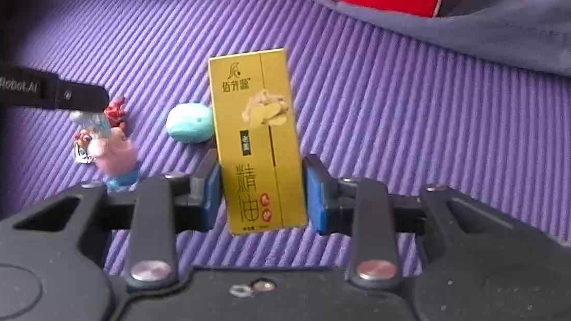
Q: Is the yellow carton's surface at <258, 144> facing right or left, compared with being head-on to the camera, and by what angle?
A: 5° left
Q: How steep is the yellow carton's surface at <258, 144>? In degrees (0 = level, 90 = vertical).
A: 27°
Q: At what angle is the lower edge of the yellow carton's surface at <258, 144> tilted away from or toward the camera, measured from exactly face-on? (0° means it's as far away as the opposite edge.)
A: 1° away from the camera
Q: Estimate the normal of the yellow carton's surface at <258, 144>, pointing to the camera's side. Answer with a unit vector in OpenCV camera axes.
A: [-0.02, 0.05, -1.00]
